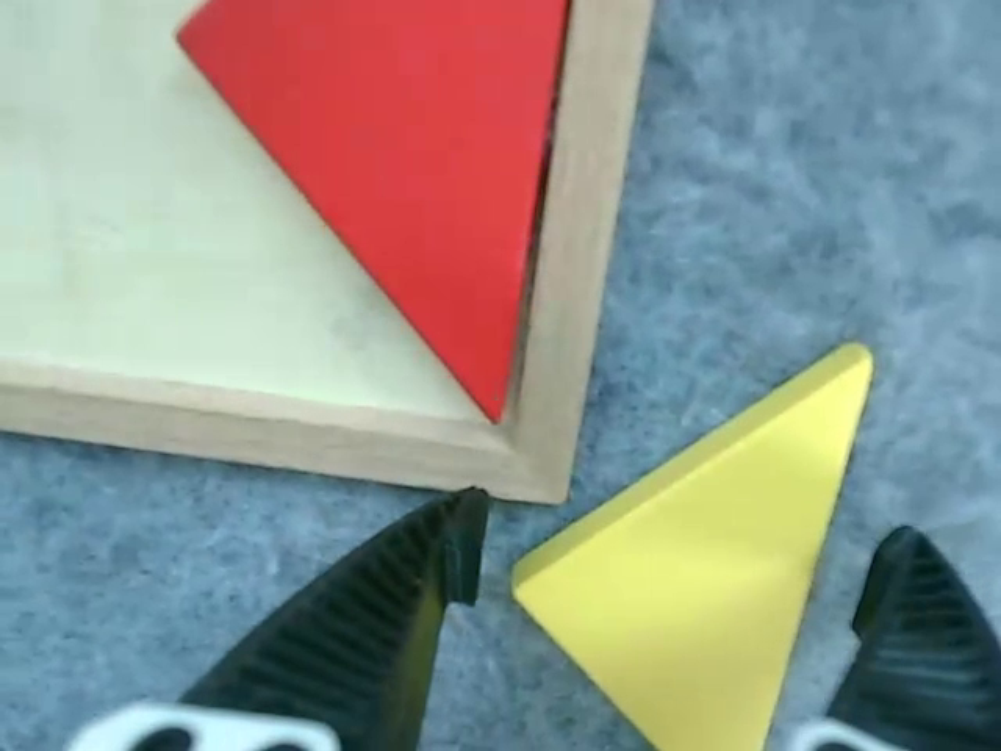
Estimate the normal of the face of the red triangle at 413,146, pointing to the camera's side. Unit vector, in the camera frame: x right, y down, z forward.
x=-0.12, y=0.34, z=-0.93

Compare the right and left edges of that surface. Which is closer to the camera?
Right

